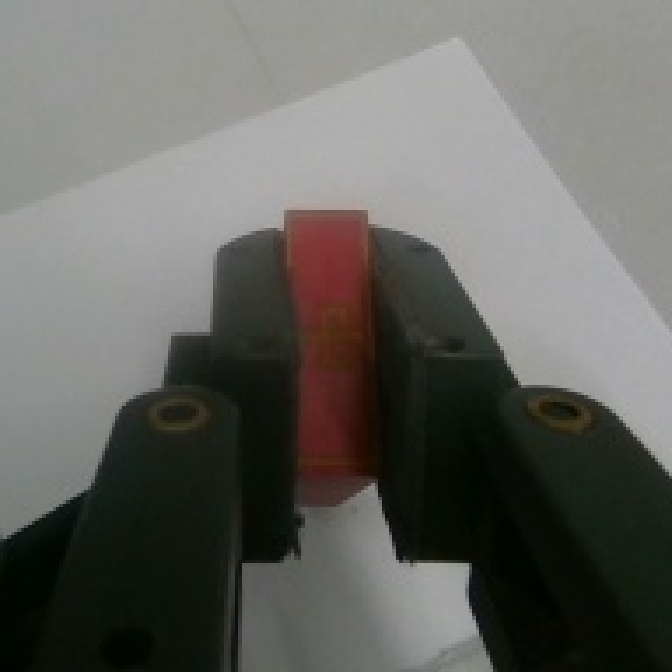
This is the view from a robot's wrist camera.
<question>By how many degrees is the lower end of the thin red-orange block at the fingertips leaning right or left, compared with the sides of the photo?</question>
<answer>3 degrees right</answer>
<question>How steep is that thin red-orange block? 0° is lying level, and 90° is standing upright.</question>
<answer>1 degree</answer>
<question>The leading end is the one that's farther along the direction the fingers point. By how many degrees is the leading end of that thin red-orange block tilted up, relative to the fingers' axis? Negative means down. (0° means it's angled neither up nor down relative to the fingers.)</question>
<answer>47</answer>
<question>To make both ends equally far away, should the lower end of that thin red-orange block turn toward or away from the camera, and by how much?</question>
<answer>turn it 19 degrees away from the camera</answer>
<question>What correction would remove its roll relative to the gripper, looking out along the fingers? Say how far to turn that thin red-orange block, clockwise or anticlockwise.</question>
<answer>0 degrees</answer>
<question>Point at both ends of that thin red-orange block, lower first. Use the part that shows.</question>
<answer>343,505 and 329,210</answer>
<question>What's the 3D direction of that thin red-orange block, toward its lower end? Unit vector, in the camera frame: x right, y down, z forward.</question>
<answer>x=0.04, y=0.94, z=-0.34</answer>
